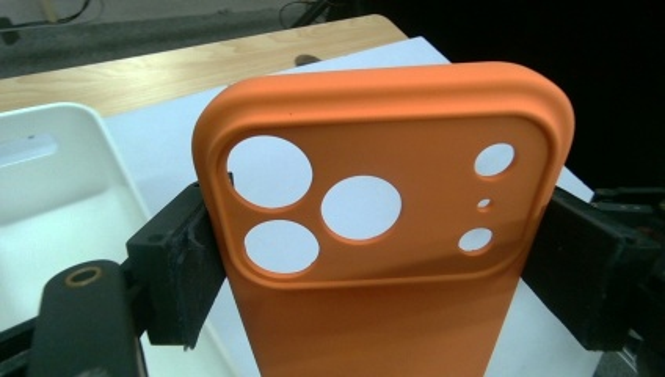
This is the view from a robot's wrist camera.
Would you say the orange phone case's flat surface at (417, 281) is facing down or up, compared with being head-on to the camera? Down
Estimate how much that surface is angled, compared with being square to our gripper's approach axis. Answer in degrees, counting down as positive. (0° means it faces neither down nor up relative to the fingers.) 11
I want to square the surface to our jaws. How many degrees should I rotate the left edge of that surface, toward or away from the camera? 0°
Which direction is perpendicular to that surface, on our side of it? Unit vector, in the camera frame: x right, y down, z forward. x=0.00, y=0.48, z=-0.88
